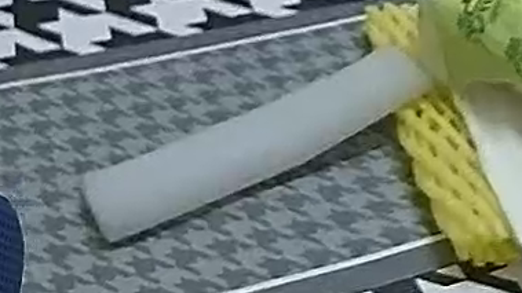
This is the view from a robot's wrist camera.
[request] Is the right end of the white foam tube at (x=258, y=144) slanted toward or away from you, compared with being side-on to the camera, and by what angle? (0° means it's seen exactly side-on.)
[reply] away from me by 14 deg
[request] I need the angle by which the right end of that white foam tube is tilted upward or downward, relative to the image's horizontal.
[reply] upward by 25 deg
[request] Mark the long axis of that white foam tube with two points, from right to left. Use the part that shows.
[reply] (x=422, y=64) and (x=94, y=220)
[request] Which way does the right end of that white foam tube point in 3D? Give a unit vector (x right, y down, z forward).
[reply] [0.88, -0.42, 0.23]
